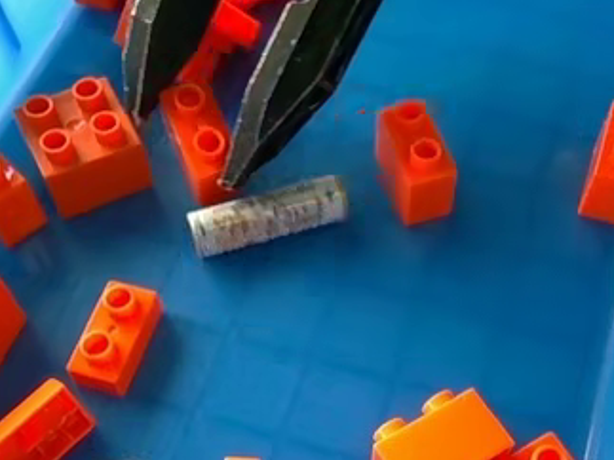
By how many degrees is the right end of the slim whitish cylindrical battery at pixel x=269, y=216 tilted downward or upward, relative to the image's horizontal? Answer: up by 15°
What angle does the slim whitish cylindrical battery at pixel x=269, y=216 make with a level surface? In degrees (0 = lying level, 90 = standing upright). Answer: 3°
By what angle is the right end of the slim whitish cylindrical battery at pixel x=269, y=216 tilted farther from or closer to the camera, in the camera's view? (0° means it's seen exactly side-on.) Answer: farther by 4°
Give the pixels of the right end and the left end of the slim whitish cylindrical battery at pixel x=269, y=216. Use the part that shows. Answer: x=346, y=194 and x=193, y=237
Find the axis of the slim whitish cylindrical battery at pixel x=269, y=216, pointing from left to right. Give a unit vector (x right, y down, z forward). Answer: [0.96, -0.26, 0.12]
